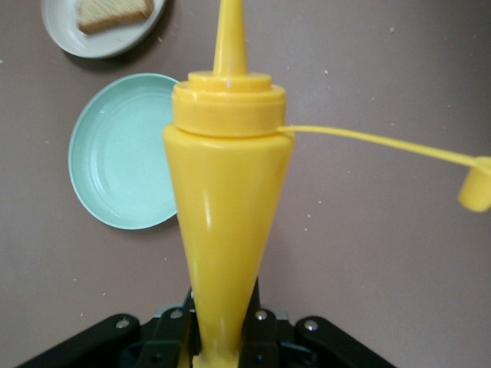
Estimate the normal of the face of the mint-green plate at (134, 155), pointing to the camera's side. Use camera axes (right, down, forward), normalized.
x=-0.22, y=-0.14, z=-0.96
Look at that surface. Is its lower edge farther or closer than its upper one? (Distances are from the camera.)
Closer.
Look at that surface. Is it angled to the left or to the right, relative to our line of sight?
To the left.
